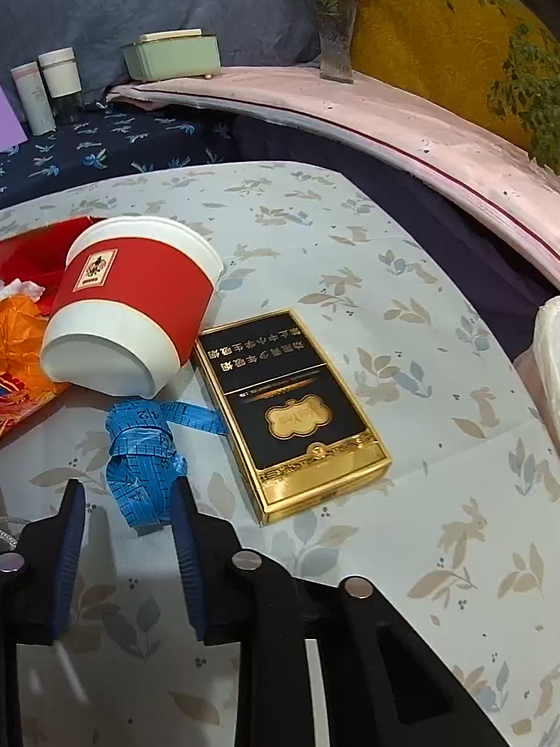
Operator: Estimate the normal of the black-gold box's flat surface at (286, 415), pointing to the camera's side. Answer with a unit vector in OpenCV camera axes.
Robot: (0.07, -0.64, -0.76)
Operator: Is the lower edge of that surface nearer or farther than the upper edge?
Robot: nearer
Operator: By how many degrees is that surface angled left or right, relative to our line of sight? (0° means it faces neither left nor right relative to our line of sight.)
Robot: right by 7 degrees
